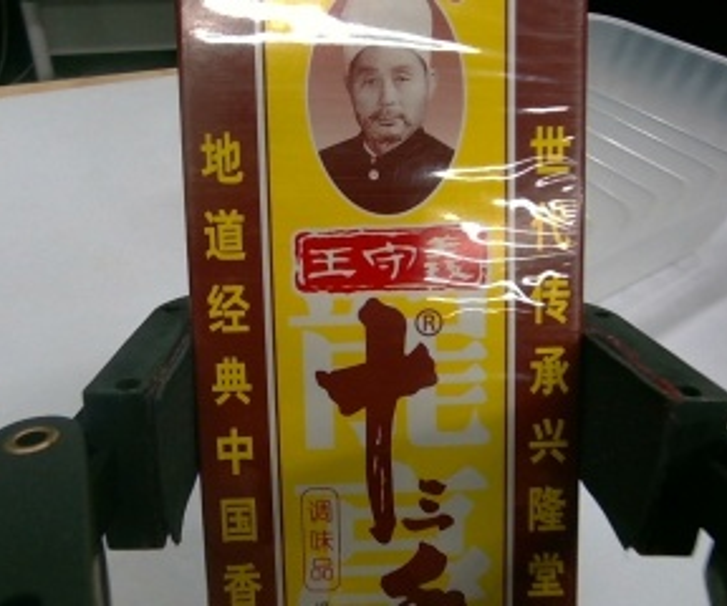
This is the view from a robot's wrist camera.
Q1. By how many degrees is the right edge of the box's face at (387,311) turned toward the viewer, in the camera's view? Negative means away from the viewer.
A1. -6

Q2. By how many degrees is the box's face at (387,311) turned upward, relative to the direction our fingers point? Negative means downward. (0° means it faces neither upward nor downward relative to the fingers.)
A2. 12

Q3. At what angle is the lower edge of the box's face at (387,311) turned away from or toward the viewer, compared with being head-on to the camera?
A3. Away from the viewer by 7°.

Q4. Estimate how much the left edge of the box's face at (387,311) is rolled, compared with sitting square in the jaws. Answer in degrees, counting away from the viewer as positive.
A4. 1

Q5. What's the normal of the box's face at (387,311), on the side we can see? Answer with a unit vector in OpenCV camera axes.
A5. x=0.05, y=0.10, z=-0.99

